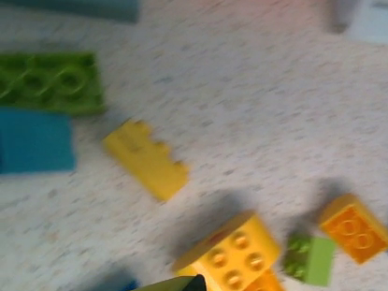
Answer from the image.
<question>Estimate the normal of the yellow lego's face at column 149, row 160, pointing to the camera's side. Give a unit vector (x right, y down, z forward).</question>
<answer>(0.17, -0.13, -0.98)</answer>
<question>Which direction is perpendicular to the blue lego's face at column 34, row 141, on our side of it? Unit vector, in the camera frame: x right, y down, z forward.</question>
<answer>(0.85, -0.15, -0.51)</answer>
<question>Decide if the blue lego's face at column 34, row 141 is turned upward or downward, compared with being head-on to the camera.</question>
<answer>up</answer>
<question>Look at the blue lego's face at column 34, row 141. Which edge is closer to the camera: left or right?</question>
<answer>left</answer>
